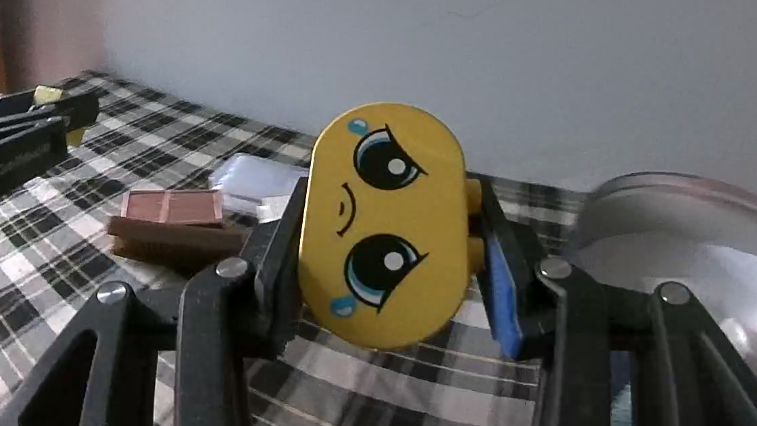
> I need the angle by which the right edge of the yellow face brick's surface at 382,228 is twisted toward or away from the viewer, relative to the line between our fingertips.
3° away
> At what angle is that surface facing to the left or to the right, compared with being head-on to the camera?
3° right
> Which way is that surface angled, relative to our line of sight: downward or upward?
up
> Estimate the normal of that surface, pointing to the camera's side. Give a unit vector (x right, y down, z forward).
(0.04, -0.33, -0.94)
